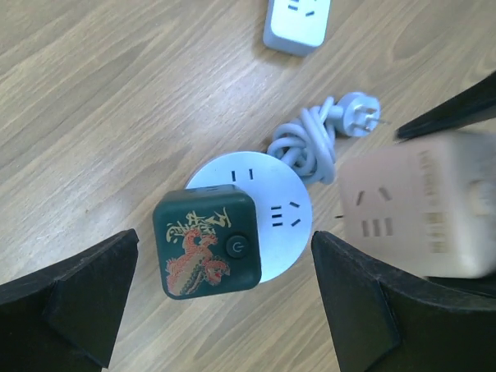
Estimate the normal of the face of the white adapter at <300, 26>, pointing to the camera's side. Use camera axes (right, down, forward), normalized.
(0.23, 0.03, -0.97)
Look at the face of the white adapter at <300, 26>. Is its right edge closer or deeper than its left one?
deeper
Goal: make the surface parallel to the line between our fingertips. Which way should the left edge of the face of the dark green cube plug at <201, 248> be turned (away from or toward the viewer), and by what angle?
turn it 9° away from the viewer
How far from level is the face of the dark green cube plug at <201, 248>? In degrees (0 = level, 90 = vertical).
5°
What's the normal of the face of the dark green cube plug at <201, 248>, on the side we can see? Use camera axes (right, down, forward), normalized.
(0.18, 0.06, -0.98)
